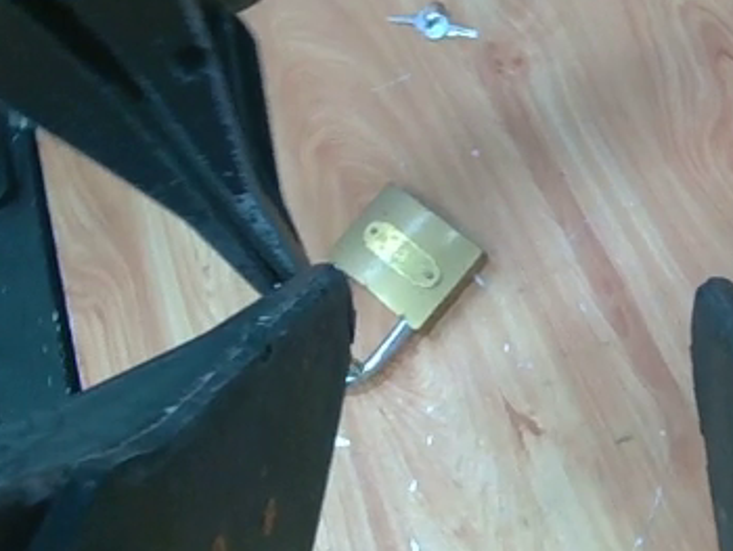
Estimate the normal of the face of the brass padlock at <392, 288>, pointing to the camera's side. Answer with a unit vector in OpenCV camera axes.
x=-0.35, y=-0.20, z=-0.92
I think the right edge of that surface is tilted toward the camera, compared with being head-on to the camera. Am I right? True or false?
true
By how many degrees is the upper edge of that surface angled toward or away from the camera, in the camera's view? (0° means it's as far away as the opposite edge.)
away from the camera by 11°
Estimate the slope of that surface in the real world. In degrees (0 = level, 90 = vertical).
9°
